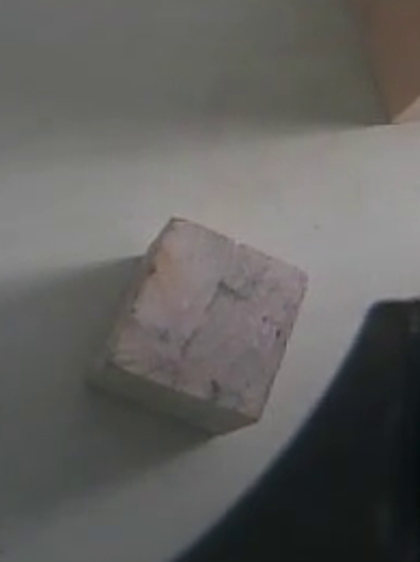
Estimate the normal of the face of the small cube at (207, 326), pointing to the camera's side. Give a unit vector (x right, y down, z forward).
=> (0.23, -0.22, -0.95)
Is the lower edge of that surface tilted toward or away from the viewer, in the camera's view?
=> toward
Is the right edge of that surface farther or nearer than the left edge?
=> farther
